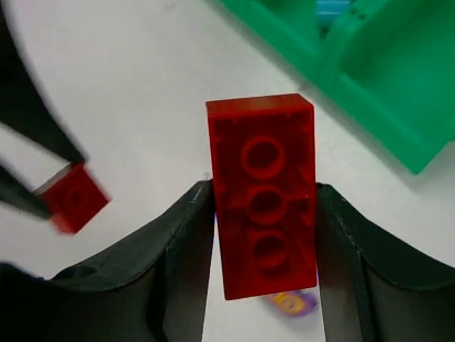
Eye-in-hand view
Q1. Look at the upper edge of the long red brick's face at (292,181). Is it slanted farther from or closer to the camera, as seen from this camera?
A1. closer to the camera

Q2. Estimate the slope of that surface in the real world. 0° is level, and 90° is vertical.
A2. 38°

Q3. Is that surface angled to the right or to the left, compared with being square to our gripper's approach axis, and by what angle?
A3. 7° to the right

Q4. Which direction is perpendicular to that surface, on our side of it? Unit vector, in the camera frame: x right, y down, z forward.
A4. x=0.01, y=0.33, z=-0.94

